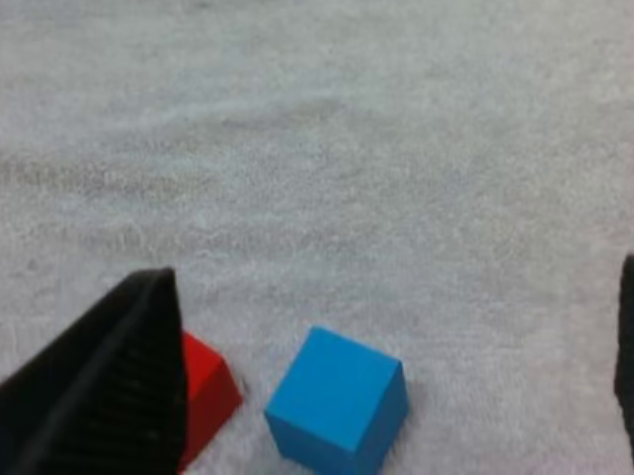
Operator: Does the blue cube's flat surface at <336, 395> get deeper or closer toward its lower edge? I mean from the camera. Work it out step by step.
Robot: Normal (right, down, forward): (-0.13, -0.57, -0.81)
Result: closer
